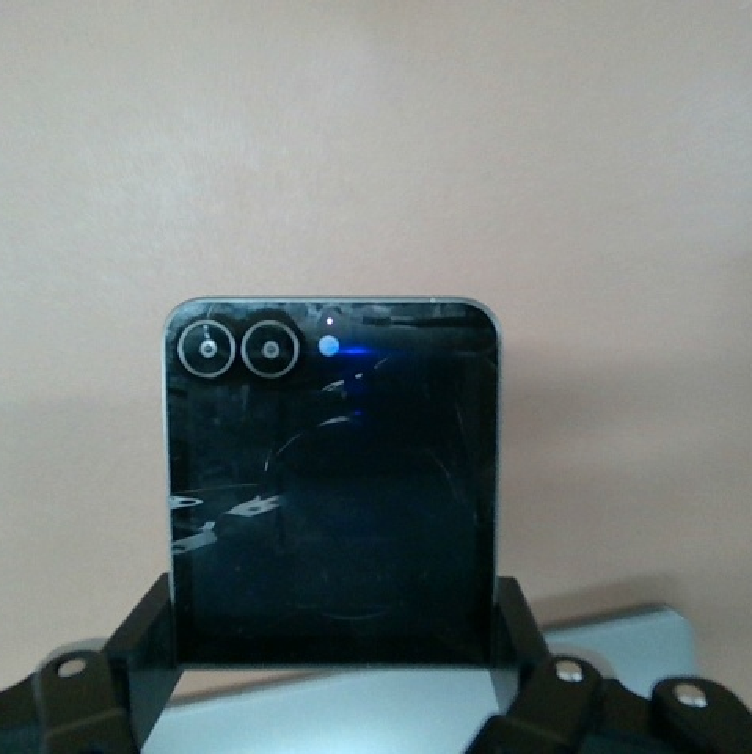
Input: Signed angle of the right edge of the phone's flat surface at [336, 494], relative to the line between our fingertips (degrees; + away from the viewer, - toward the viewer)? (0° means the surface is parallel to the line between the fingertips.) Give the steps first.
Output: Normal (right, down, forward): x=-0.01, y=0.07, z=-1.00
Line between the fingertips: x=1.00, y=-0.01, z=0.00
Result: 0
